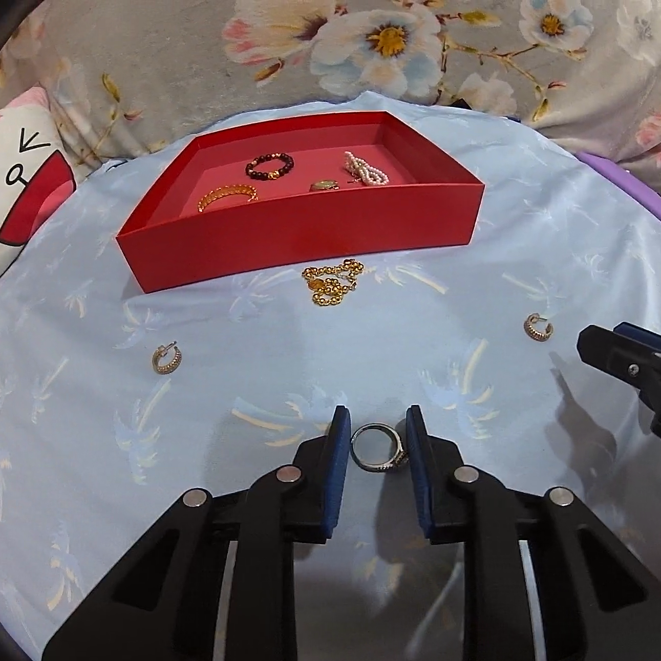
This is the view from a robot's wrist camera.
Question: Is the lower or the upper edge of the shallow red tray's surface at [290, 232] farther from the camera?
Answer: lower

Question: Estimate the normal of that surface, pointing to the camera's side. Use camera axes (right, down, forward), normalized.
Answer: [0.16, 0.76, -0.64]

